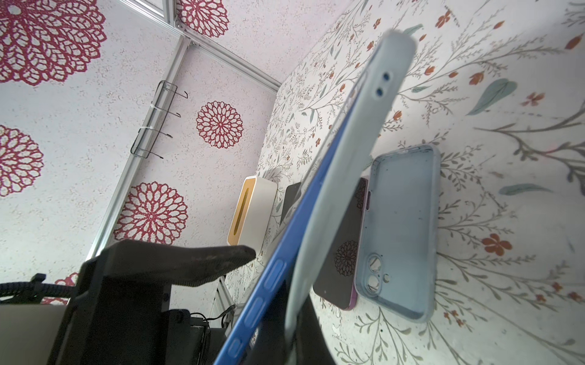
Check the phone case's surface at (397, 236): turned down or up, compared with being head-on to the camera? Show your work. Normal (right, down, forward): (-0.85, -0.31, -0.42)
Result: up
